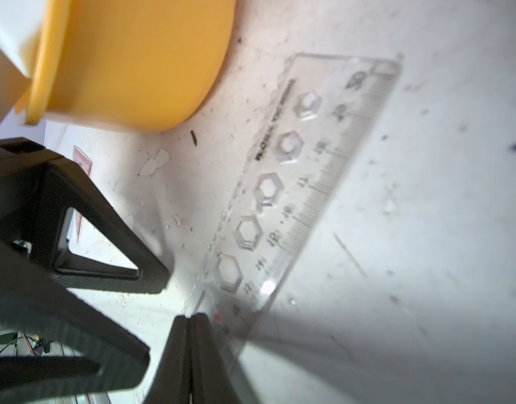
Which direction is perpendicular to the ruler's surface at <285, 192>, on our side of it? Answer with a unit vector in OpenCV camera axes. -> [-0.55, -0.04, -0.84]
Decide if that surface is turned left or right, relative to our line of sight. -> Left
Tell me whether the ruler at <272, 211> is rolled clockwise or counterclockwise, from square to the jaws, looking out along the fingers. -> Clockwise
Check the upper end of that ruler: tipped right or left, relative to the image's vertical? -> Right
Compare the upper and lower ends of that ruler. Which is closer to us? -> Upper
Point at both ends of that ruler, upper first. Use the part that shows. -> <347, 50> and <207, 350>
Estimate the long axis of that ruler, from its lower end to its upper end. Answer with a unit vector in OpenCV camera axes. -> [0.40, -0.89, -0.22]
